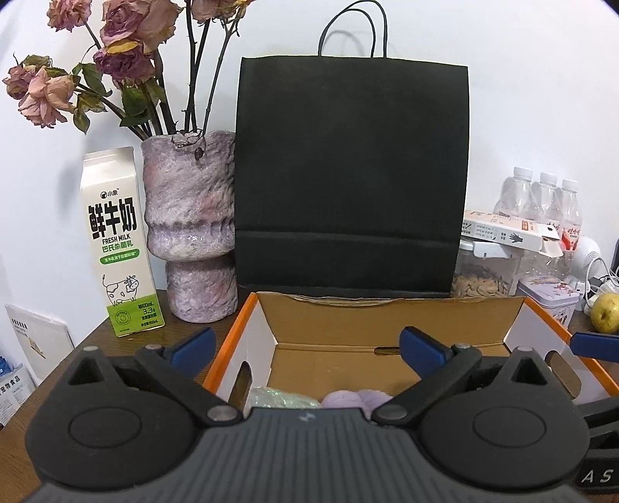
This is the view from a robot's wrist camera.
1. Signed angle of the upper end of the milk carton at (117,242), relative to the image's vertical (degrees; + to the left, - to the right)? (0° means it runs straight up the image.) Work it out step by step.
Ends: upper (105,150); lower (143,332)
Result: 12
